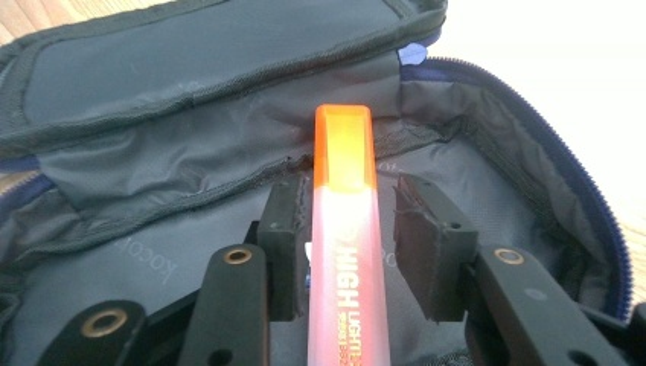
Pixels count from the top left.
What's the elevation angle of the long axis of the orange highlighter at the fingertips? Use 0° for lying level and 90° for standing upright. 1 degree
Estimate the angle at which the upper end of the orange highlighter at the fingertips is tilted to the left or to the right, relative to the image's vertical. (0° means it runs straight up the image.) 2 degrees left
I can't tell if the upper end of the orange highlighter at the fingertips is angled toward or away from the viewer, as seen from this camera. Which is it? Away
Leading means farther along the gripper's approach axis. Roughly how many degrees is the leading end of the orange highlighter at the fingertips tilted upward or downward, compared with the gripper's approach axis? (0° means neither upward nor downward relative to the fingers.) 45 degrees up
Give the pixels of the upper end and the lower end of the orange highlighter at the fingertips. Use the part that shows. [342, 105] and [352, 365]
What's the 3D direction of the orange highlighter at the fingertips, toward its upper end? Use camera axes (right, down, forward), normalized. [0.00, -0.89, 0.45]
